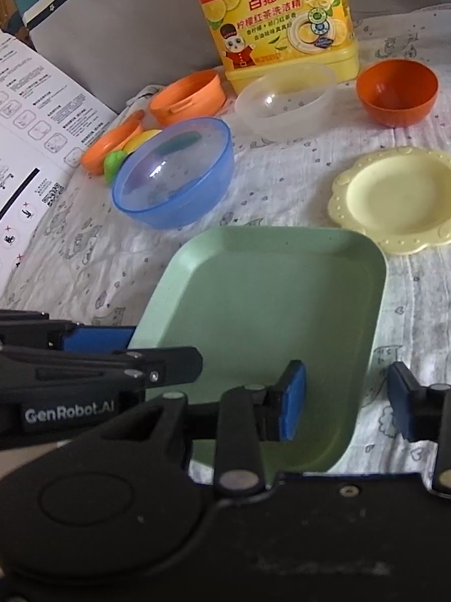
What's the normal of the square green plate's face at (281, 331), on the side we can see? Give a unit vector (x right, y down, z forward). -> (-0.45, -0.46, -0.77)
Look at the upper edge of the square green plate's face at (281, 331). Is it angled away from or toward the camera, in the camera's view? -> Away from the camera.
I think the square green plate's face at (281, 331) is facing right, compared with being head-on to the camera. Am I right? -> No.
